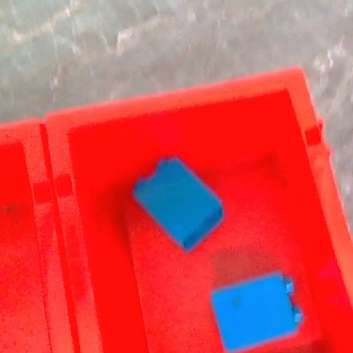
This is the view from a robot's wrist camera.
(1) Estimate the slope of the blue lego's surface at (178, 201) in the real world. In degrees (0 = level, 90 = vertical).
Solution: 1°
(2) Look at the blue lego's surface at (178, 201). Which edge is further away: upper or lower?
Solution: Upper
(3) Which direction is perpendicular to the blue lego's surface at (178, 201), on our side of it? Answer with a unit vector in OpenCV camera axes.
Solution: (-0.12, -0.31, -0.94)
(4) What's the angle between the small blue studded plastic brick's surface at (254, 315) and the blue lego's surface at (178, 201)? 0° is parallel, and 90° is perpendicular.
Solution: 4°
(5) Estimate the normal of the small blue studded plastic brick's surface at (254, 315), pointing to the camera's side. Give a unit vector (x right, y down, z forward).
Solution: (-0.13, -0.25, -0.96)
